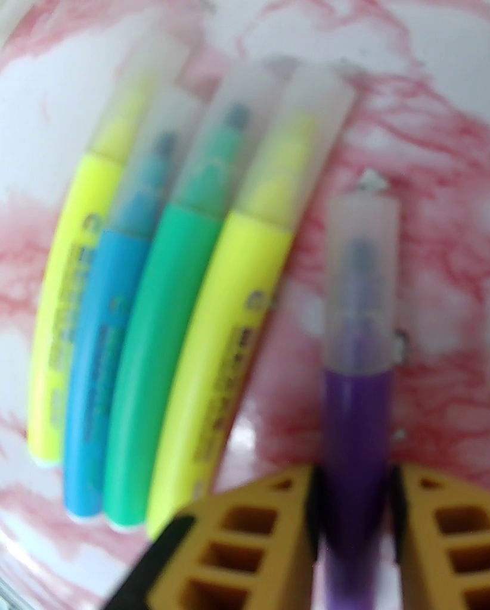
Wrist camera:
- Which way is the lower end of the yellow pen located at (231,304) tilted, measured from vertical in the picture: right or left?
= left
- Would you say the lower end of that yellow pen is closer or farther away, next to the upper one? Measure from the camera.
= farther away
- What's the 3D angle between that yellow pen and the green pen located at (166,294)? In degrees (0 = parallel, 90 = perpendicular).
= 1°
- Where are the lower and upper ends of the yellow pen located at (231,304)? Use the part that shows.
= (168,542) and (330,71)
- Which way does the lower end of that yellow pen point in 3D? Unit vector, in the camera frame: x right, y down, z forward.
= x=-0.34, y=0.93, z=0.16
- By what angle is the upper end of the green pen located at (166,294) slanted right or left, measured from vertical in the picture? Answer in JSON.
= {"direction": "right", "degrees": 17}
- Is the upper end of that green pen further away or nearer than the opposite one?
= nearer
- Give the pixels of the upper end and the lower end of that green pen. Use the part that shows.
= (264,67) and (119,530)
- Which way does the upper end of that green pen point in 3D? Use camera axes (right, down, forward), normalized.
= x=0.34, y=-0.93, z=-0.15
